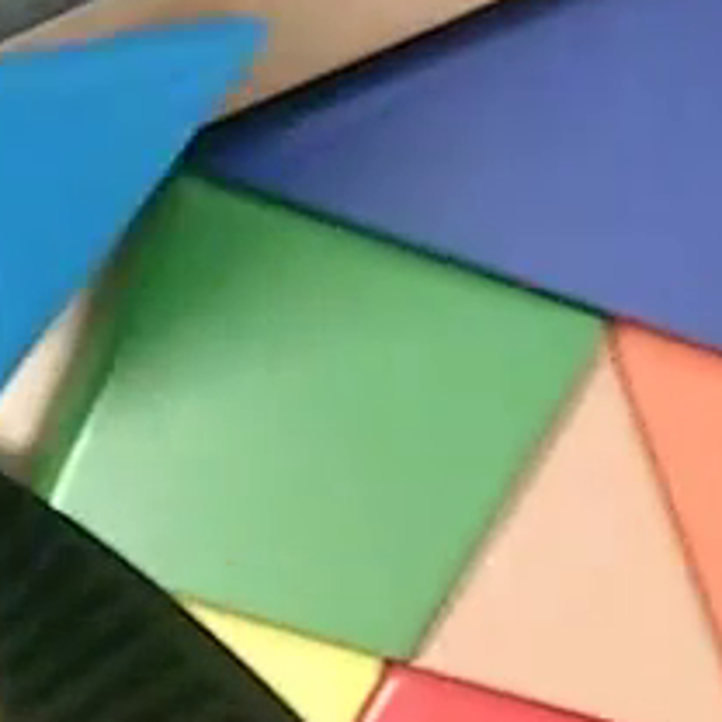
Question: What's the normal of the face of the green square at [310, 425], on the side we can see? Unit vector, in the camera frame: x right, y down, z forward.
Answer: (0.19, 0.51, -0.84)

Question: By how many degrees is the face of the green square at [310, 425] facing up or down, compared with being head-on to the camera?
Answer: Down by 33°.

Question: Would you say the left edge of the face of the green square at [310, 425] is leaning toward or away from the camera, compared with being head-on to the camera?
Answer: Toward the camera.

